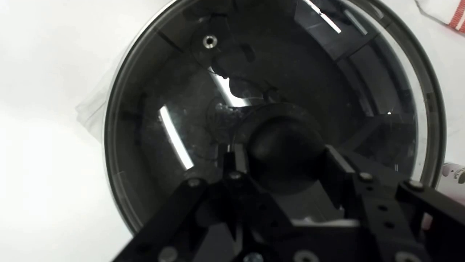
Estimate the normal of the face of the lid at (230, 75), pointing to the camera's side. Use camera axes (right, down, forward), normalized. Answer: (0.01, 0.02, -1.00)
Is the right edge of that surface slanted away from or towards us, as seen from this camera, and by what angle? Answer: 0°.
